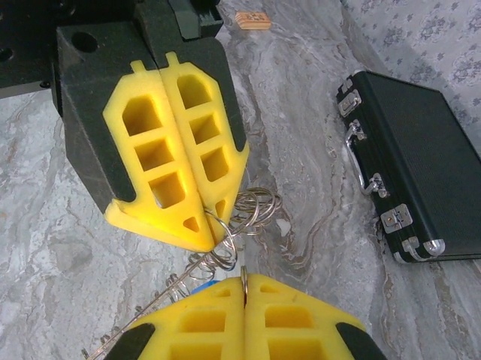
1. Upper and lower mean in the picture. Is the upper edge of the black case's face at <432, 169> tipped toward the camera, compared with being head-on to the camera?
no
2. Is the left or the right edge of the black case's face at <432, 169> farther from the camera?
the right edge
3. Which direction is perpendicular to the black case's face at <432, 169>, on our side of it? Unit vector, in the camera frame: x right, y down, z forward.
[0.35, -0.47, -0.81]
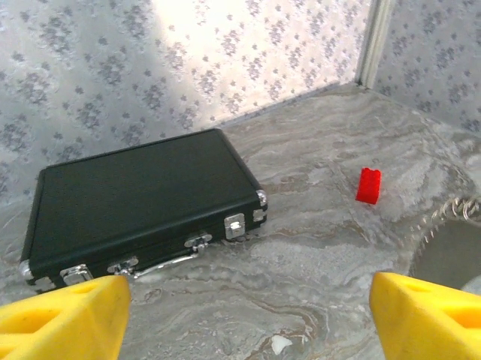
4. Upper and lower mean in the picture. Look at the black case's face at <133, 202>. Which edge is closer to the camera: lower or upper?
the lower edge
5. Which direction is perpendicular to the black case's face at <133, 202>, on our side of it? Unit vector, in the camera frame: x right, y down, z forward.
[-0.04, -0.75, -0.66]
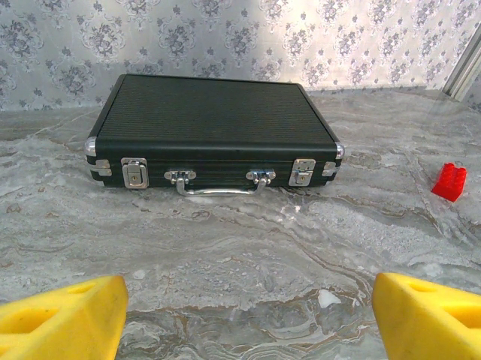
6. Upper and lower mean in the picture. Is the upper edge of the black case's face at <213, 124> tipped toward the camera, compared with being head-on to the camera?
no
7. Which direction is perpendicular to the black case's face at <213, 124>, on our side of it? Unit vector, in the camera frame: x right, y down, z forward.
[0.10, -0.75, -0.65]
